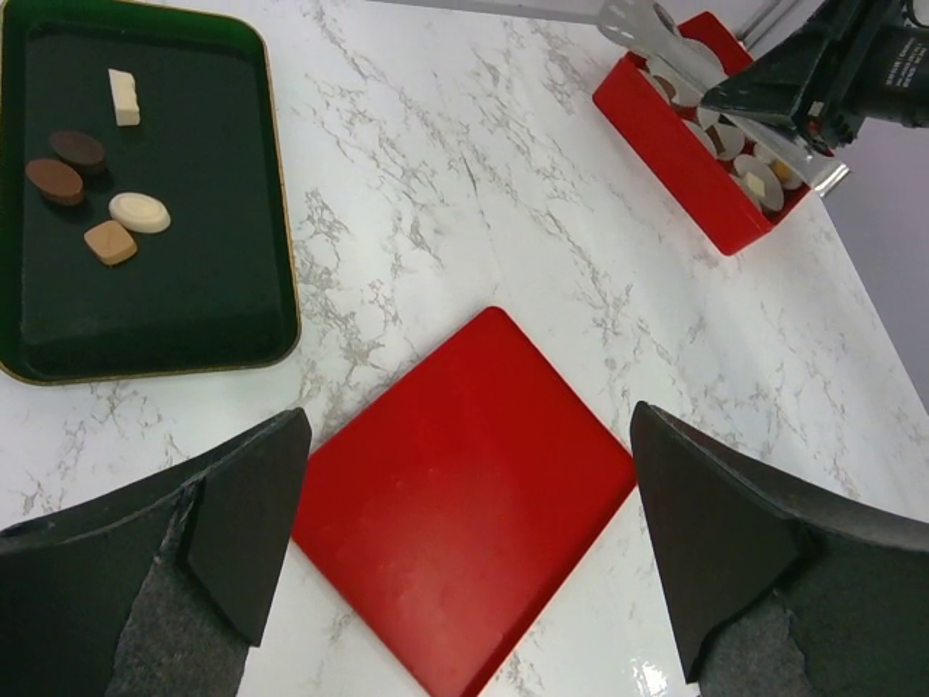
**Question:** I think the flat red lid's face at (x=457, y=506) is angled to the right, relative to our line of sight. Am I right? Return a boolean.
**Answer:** True

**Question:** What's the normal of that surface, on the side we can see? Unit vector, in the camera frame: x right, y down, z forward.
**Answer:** [0.35, -0.33, -0.88]

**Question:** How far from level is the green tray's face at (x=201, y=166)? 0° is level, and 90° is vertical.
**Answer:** 0°

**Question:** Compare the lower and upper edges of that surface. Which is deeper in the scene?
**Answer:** Upper

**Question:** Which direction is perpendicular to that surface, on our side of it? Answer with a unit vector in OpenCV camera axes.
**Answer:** [0.36, -0.34, -0.87]

